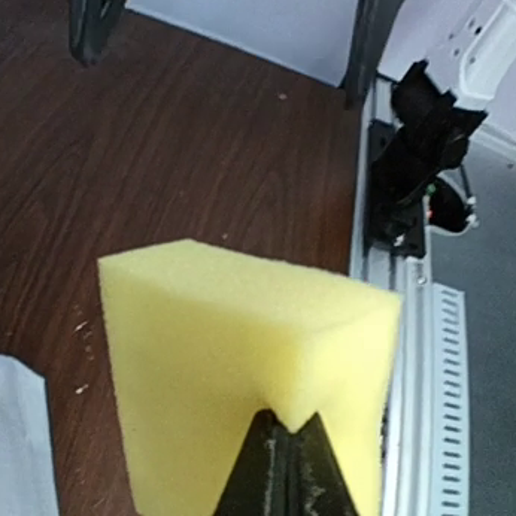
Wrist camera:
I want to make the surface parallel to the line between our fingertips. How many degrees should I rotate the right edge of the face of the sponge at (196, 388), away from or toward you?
turn it away from me by 36°
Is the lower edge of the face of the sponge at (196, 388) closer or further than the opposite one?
further
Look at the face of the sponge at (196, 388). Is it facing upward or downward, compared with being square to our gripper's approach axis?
up
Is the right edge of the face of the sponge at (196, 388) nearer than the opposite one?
yes
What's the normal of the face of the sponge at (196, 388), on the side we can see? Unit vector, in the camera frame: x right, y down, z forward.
x=-0.63, y=0.17, z=-0.76
